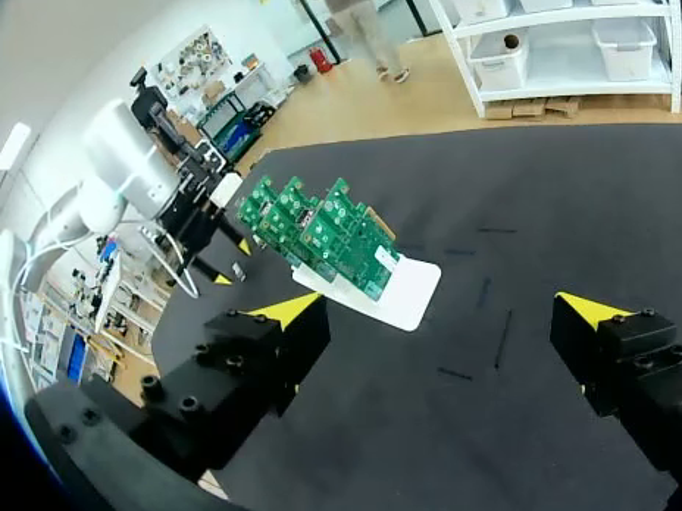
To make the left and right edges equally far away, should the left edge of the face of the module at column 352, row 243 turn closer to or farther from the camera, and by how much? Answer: turn it farther from the camera by 43°
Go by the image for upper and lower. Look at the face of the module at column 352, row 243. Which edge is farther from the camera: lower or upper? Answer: lower
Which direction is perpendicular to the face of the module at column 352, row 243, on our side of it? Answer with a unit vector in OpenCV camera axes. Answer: x=0.64, y=0.23, z=-0.74
